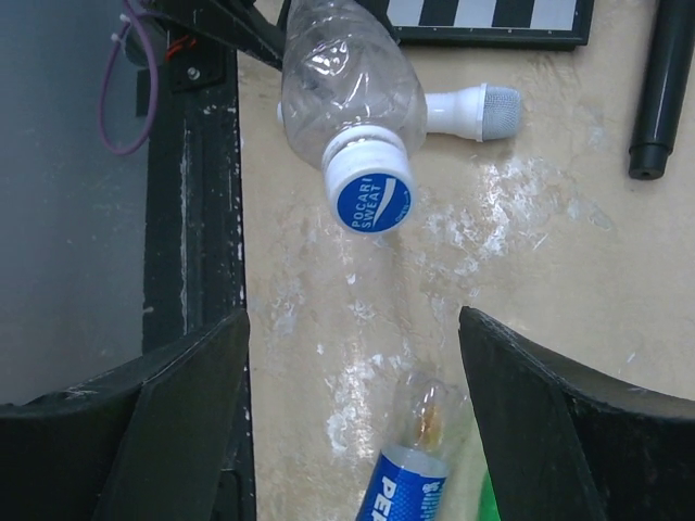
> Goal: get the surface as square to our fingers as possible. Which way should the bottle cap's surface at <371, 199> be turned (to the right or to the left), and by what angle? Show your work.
Normal (right, down, forward): (0.06, 0.62, -0.78)
Fingers: (0.01, -0.76, 0.65)
Result: Turn it 4° to the left
